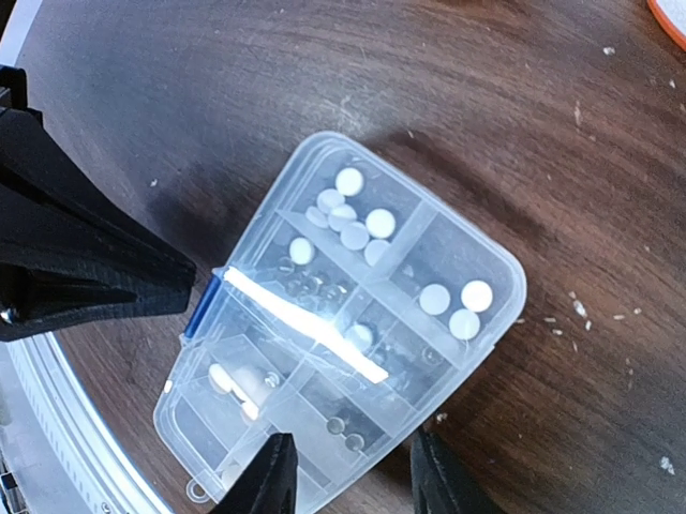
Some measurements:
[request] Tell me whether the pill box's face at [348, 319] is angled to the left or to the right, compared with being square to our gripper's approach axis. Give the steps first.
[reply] Normal (right, down, forward): [-0.34, -0.02, -0.94]
Fingers: [0.02, -0.41, 0.91]
Result: Left.
